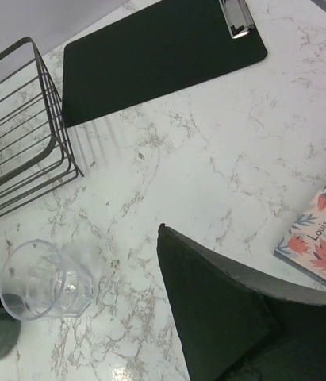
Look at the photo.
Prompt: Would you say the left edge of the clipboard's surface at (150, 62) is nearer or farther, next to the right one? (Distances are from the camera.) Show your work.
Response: Normal (right, down, forward): x=-0.24, y=-0.41, z=-0.88
Result: farther

